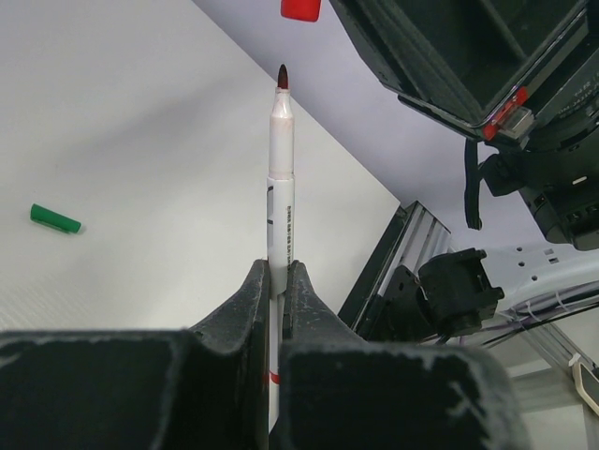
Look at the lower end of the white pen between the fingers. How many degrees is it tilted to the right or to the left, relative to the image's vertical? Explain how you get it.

Ends: lower (274, 383); upper (284, 65)
Result: 2 deg to the left.

